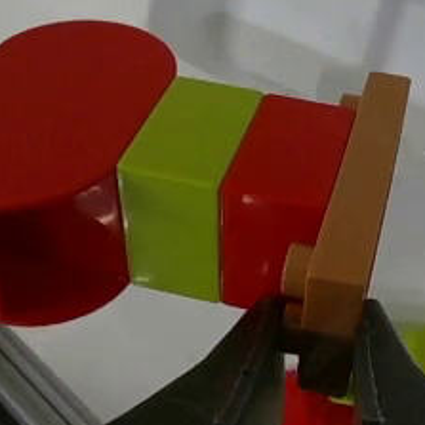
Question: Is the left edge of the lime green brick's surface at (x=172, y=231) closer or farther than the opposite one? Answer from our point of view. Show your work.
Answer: Normal (right, down, forward): [-0.29, 0.61, -0.74]
Result: Farther

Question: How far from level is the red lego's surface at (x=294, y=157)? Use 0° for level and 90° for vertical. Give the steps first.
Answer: Normal (right, down, forward): [0.01, -0.73, -0.68]
Up: [-0.76, 0.06, -0.65]
Result: 67°

